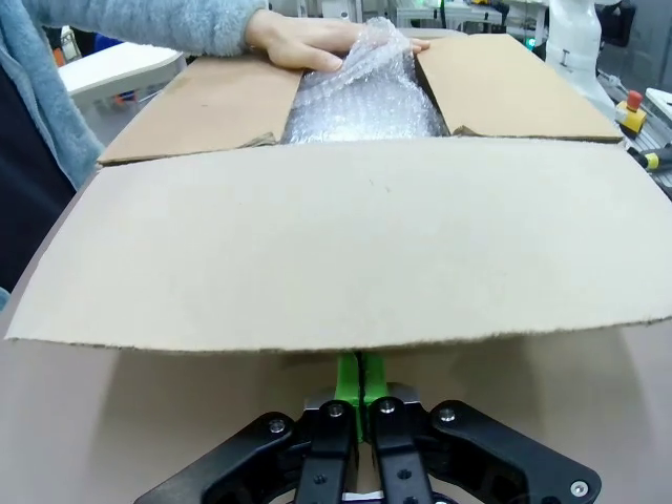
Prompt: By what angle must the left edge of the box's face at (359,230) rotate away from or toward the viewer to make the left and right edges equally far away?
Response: turn it toward the viewer by 3°

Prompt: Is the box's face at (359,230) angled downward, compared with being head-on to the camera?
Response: no

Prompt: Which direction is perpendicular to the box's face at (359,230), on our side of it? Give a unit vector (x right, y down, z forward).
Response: x=-0.08, y=-0.72, z=-0.69

